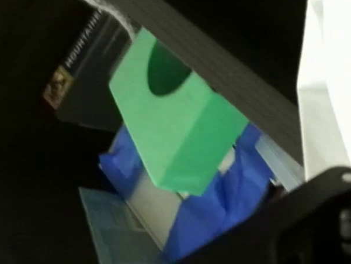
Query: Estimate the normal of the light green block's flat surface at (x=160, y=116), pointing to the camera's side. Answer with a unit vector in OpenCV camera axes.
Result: x=-0.82, y=-0.27, z=-0.50
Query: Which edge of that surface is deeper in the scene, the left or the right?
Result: The left edge
